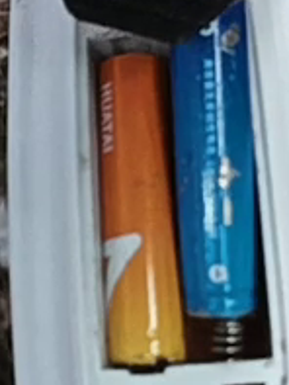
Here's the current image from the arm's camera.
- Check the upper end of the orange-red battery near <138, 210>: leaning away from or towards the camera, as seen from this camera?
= away from the camera
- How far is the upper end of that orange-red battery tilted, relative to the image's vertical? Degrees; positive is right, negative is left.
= -2
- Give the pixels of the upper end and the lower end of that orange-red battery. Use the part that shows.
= <133, 55> and <145, 366>
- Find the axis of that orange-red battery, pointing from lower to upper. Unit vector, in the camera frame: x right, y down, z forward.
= (-0.04, -0.97, 0.25)
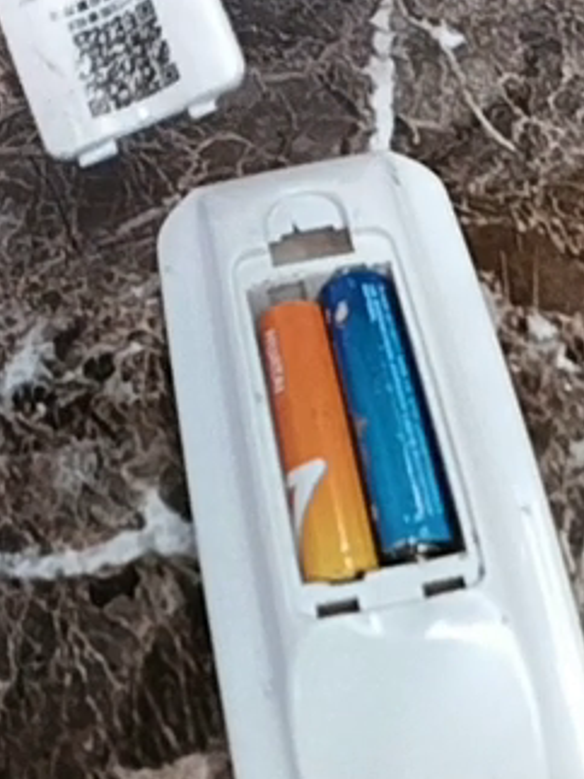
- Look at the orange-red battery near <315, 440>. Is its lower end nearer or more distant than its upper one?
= nearer
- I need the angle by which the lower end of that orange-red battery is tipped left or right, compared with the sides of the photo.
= 11° right
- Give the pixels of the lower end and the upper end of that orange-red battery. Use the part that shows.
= <341, 580> and <289, 301>
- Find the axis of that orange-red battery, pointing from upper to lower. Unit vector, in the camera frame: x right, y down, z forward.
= (0.16, 0.87, -0.46)
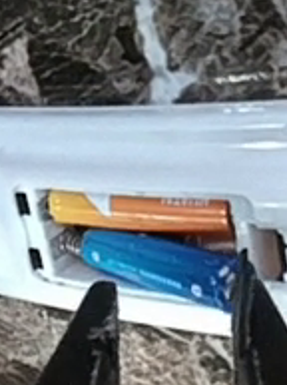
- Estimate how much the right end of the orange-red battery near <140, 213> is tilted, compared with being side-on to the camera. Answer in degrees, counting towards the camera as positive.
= 34
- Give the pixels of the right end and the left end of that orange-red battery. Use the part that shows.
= <232, 218> and <48, 206>
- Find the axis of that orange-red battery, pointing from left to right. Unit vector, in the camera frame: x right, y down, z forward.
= (0.84, 0.04, -0.55)
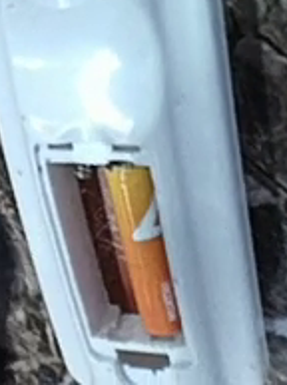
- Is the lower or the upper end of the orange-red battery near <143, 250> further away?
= the lower end
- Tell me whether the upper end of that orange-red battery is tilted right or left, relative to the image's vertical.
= left
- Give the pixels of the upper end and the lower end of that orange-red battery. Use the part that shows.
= <124, 163> and <165, 337>
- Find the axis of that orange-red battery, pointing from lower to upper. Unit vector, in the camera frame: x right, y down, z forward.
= (-0.17, -0.87, -0.47)
